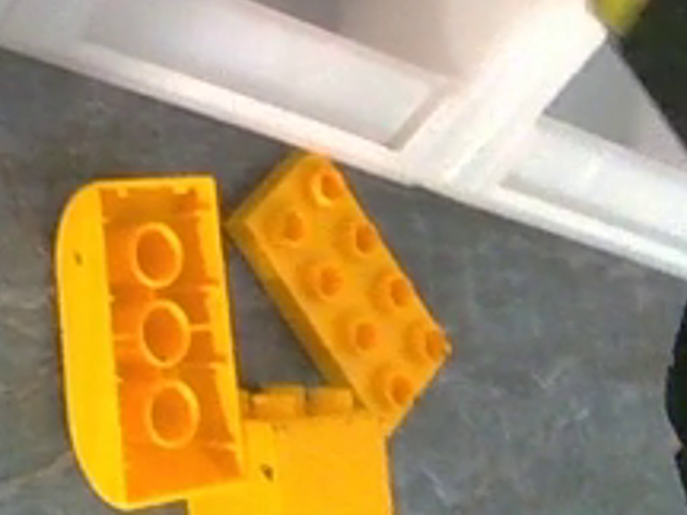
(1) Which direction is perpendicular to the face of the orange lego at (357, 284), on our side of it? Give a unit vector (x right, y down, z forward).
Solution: (0.68, -0.07, -0.73)
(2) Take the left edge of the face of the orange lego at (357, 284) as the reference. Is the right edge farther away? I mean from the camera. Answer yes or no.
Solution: yes
